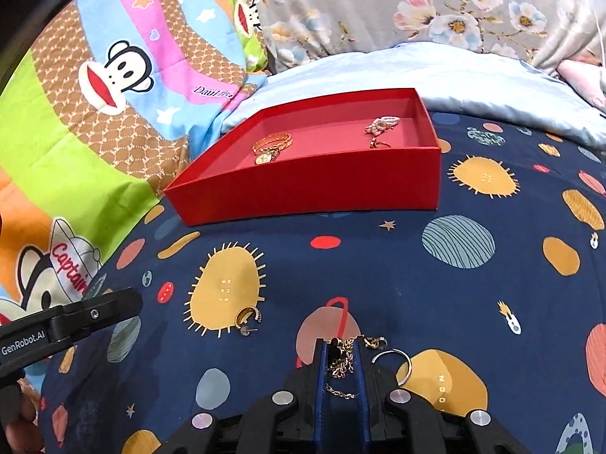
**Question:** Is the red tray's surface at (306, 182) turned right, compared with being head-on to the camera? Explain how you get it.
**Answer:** Normal (right, down, forward): x=-0.25, y=0.68, z=-0.69
Result: no

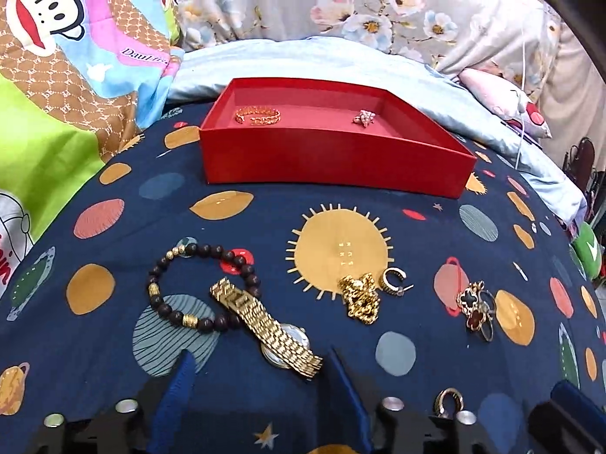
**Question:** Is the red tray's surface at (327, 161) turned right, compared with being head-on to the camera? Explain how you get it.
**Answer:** Normal (right, down, forward): x=0.09, y=0.69, z=-0.72
Result: yes

